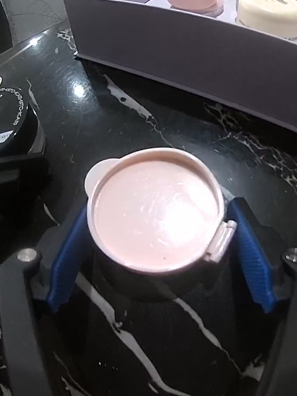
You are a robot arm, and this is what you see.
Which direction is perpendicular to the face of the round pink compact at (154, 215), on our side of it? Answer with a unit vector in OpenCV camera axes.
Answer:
x=-0.06, y=-0.45, z=-0.89
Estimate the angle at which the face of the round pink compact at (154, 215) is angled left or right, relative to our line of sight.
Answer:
3 degrees left.
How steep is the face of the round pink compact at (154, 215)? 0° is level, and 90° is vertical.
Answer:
3 degrees.
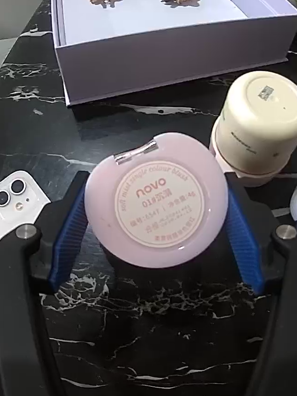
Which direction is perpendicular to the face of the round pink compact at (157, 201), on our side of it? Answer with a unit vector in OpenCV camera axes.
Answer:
x=0.01, y=-0.22, z=-0.98
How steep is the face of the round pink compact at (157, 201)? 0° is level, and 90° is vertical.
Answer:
8 degrees.
